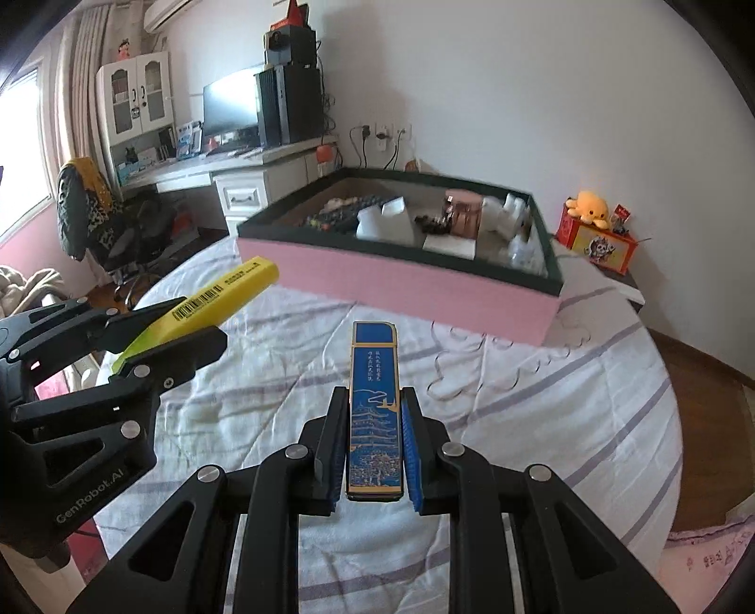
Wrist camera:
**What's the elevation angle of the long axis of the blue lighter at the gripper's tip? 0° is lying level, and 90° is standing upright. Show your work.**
Ends: upper [373, 320]; lower [376, 502]
Axis, lower to upper (right, down, forward): (-0.02, -0.67, 0.74)
Up: (-0.01, -0.77, -0.64)
Result: 3°

